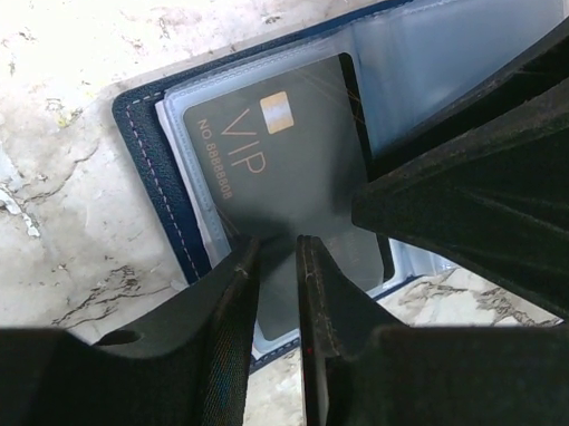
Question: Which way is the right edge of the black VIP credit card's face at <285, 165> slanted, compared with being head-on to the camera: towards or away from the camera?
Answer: Away from the camera

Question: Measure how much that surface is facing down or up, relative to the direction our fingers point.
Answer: Up by 37°

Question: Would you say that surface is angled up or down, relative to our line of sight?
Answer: Down

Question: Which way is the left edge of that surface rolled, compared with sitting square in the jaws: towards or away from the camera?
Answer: Towards the camera

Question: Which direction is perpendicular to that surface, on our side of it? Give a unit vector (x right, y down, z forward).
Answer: x=0.32, y=0.26, z=-0.91

